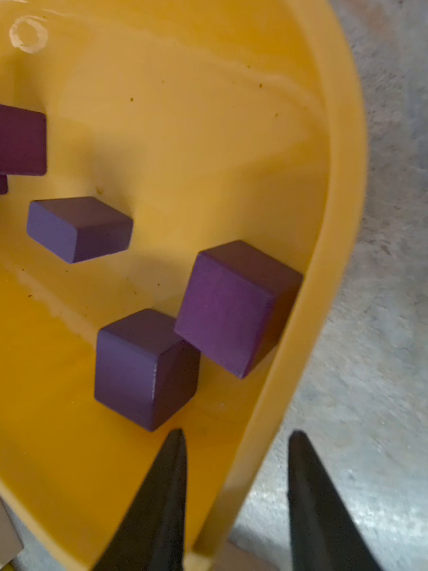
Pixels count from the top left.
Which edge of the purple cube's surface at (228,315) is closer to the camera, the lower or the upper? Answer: The upper edge.
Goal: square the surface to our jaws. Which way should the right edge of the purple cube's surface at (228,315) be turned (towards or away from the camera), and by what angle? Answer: Turn it away from the camera by 15 deg.
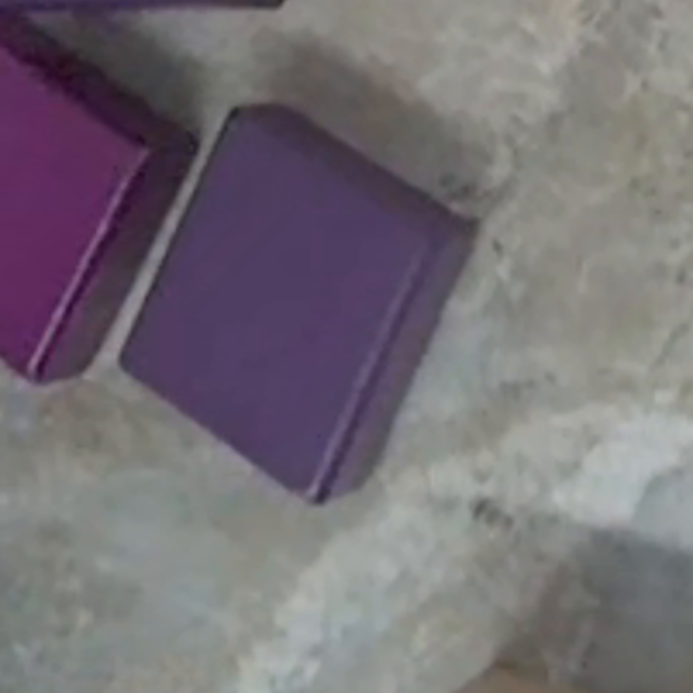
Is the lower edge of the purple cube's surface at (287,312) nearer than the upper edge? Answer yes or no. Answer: No.
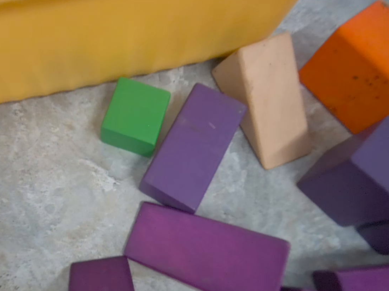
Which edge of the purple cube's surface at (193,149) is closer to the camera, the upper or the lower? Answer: The lower edge.
